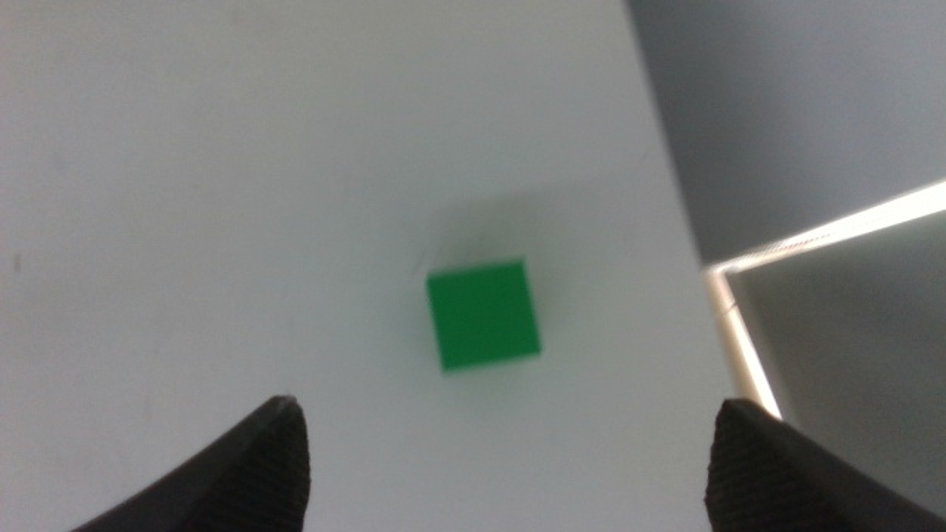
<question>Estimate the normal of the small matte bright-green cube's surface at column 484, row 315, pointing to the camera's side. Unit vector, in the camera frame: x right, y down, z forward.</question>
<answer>[0.06, -0.16, -0.99]</answer>
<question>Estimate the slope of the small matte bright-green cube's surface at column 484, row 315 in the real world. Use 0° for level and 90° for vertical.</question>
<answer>0°</answer>
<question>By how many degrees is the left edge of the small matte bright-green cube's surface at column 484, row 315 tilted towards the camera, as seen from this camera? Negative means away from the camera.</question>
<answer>5</answer>
